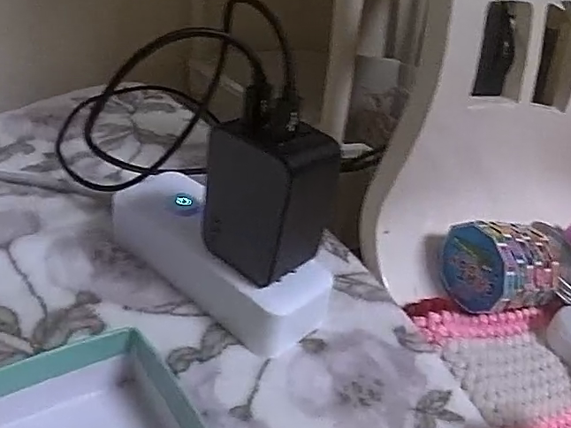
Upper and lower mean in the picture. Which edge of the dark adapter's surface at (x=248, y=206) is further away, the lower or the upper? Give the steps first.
Normal (right, down, forward): x=-0.59, y=0.36, z=-0.73
Result: the lower edge
